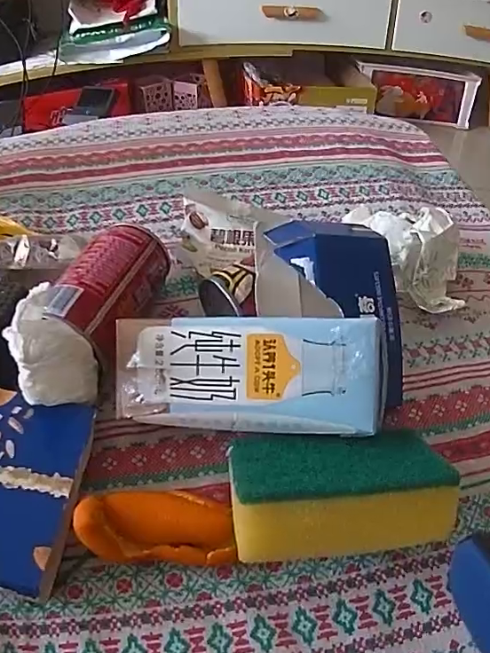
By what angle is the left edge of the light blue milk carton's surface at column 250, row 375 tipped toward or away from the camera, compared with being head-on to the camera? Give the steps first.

Normal (right, down, forward): [-0.24, -0.08, -0.97]
Result: away by 13°

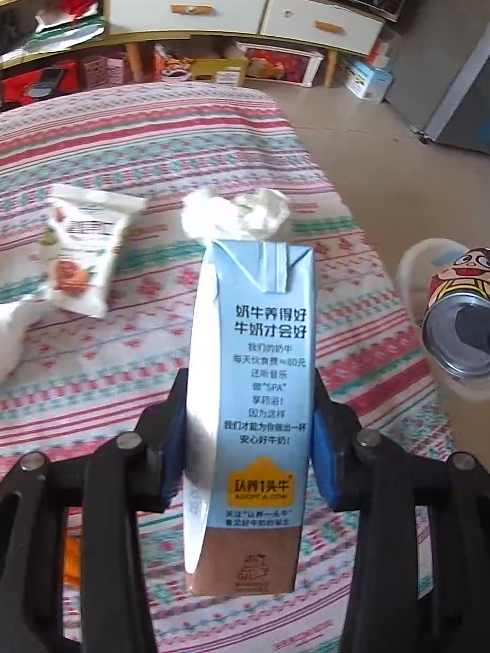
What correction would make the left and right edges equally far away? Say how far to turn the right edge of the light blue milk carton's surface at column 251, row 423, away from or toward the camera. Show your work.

Normal (right, down, forward): [0.10, -0.17, -0.98]
Result: turn it toward the camera by 7°

